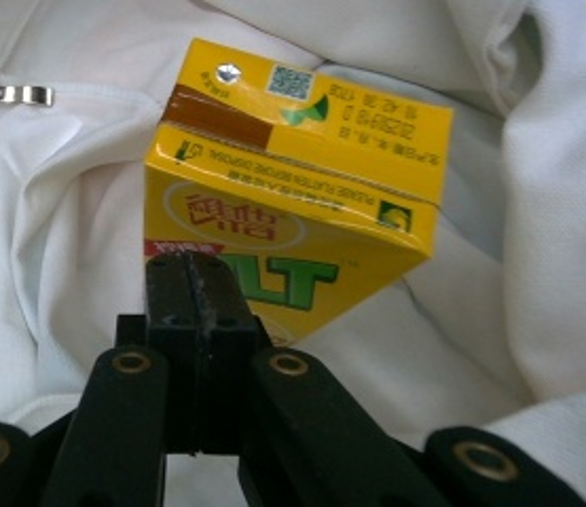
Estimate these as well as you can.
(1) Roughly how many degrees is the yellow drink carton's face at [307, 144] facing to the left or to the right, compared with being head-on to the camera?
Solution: To the right by 17 degrees.
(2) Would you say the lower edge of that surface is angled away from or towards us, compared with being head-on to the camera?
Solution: Towards us.
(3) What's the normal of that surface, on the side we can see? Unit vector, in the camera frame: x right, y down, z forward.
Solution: [0.25, -0.34, -0.91]
